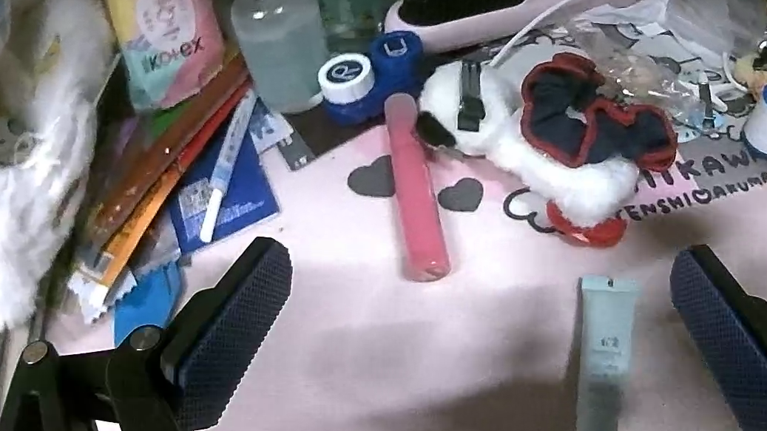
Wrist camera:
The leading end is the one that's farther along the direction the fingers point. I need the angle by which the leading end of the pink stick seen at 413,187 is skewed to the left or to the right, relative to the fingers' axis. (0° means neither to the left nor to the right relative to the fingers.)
To the left by 15 degrees.
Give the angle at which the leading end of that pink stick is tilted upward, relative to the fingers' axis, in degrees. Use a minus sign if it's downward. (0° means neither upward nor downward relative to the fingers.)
31
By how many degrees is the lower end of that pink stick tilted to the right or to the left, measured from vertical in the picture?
To the right by 10 degrees.
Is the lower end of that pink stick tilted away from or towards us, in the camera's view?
Towards us.
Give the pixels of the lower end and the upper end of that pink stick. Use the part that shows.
431,281 and 397,93
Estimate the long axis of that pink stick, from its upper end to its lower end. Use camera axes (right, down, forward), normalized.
[0.11, 0.84, -0.53]
